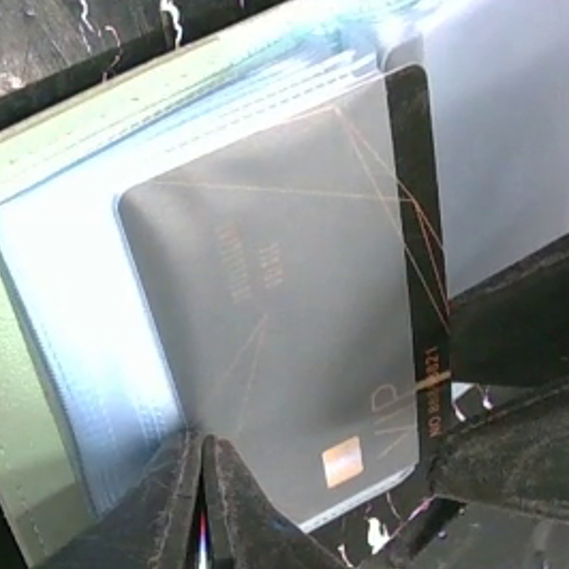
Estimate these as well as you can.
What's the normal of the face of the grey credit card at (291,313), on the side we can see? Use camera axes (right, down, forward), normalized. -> (0.48, 0.37, -0.80)
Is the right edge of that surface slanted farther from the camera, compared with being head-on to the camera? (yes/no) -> Yes.
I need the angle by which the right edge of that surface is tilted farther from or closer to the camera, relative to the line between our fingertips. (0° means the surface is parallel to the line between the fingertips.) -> Farther from the camera by 24°.
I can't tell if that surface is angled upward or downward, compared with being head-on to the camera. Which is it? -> Downward.
